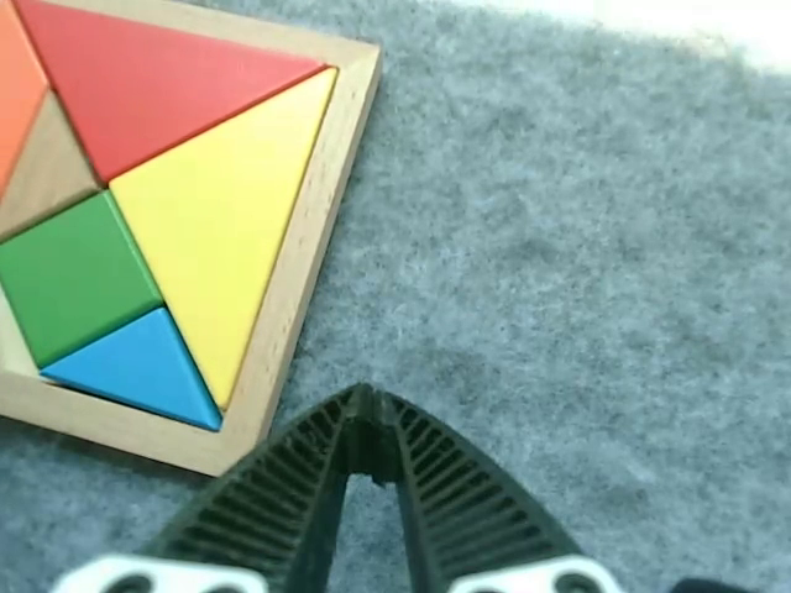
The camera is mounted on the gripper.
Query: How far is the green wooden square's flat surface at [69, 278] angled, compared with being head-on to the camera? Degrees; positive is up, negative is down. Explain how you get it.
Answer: Normal (right, down, forward): x=-0.03, y=-0.21, z=-0.98
Result: 16
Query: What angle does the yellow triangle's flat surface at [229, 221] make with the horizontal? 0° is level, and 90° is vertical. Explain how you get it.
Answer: Normal (right, down, forward): x=-0.01, y=-0.21, z=-0.98
Up: x=-0.03, y=-0.21, z=-0.98
Result: 1°
